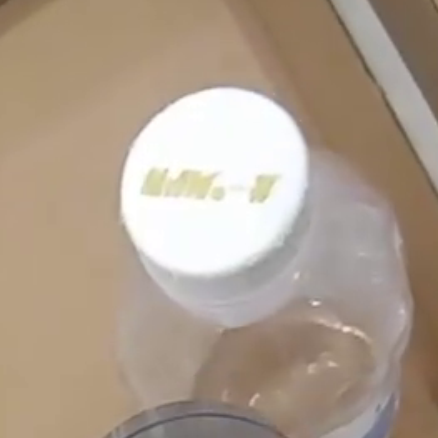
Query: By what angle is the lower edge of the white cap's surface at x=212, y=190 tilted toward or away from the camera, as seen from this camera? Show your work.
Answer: Normal (right, down, forward): [-0.16, -0.36, -0.92]
Result: 23 deg toward the camera
